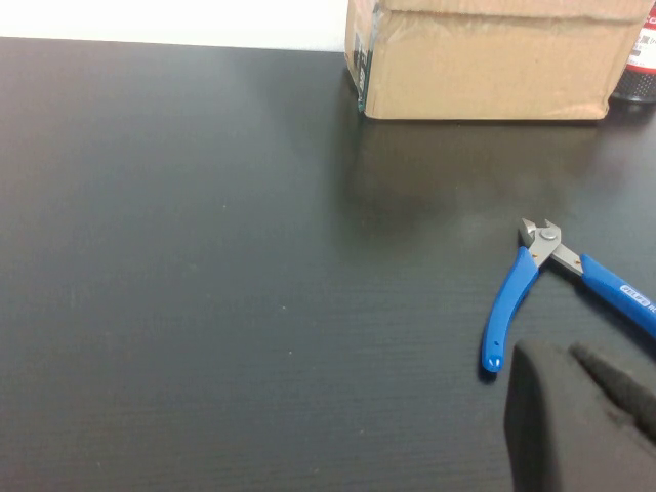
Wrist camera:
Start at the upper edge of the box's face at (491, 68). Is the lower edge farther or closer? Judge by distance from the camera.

farther

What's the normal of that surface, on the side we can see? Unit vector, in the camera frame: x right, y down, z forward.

[0.06, 0.70, -0.71]

